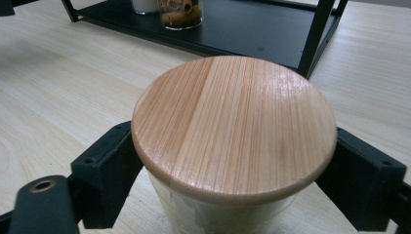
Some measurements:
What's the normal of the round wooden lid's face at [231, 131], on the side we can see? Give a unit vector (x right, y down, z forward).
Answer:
(-0.01, -0.69, -0.72)
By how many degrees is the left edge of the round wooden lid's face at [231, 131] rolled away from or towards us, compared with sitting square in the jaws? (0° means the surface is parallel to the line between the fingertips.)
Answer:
away by 1°
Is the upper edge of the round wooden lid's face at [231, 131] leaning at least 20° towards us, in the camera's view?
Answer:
no
